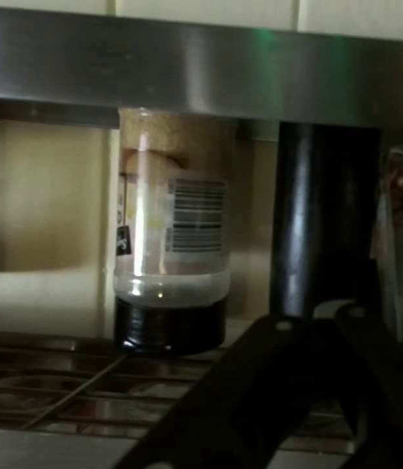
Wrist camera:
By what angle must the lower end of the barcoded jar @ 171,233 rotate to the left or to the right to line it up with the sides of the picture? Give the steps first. Ends: lower 172,355; upper 170,111
Result: 0 deg
